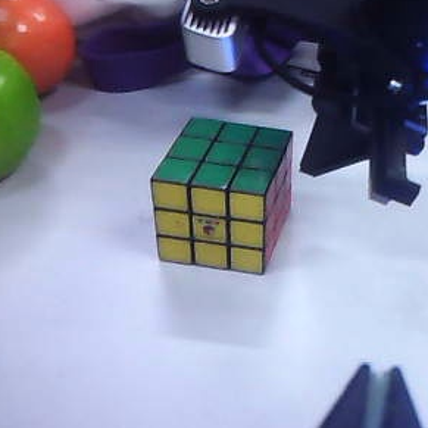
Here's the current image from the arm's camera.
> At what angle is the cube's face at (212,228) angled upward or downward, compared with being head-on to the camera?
downward by 43°
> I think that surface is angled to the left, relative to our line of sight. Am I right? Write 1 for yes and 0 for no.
1
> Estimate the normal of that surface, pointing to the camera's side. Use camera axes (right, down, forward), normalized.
x=-0.29, y=0.64, z=-0.71
